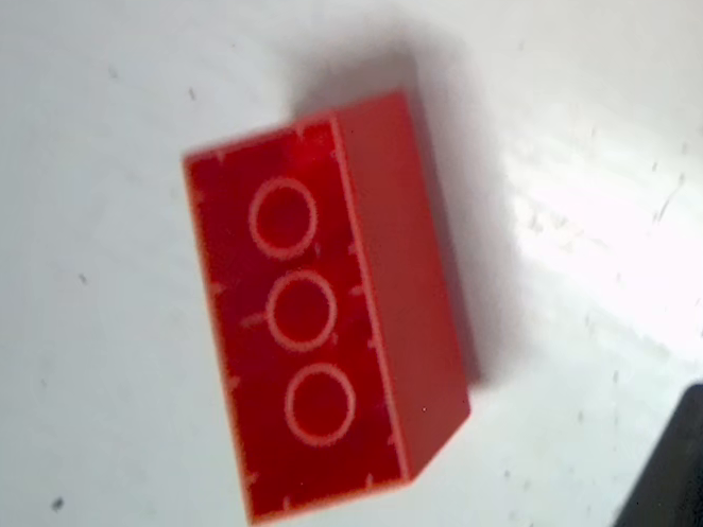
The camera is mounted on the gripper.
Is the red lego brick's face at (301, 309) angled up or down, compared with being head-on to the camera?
Down.
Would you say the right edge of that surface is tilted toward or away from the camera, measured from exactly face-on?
Toward.
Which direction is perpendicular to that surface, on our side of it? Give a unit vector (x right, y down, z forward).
(-0.41, 0.29, -0.86)
